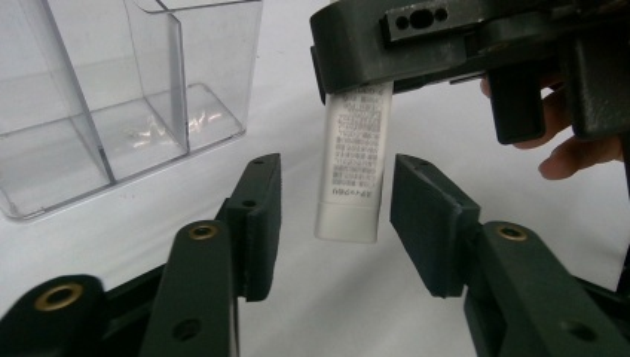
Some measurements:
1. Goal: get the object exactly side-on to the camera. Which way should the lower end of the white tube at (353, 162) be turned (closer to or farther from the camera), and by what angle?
Turn it closer to the camera by 3°.
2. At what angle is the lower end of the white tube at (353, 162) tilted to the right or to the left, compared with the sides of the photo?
Left by 6°.
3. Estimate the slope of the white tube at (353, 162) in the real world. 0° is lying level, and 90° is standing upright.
45°.
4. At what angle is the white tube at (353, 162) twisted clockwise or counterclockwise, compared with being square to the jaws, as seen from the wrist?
CW by 5°.
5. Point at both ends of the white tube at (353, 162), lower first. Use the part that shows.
(344, 241) and (361, 80)
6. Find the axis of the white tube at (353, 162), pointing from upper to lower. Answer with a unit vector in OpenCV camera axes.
x=-0.09, y=0.99, z=0.11
